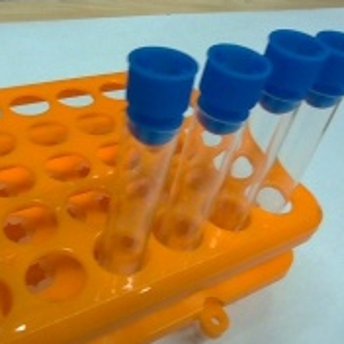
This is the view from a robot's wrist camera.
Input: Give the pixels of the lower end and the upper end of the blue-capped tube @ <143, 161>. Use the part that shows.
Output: <116, 273> and <171, 49>
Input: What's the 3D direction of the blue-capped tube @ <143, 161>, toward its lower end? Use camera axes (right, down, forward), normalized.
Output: x=-0.22, y=0.69, z=0.69
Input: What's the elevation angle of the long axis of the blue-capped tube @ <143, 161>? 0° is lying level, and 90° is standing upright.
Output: 86 degrees
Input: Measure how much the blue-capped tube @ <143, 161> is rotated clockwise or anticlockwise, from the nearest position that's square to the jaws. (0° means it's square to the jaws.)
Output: 11 degrees clockwise
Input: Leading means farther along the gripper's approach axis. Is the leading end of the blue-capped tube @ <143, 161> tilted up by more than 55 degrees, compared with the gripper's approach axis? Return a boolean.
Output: false
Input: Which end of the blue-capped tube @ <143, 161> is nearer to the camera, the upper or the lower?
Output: upper
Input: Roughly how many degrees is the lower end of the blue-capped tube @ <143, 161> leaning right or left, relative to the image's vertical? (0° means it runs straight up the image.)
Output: 14 degrees left
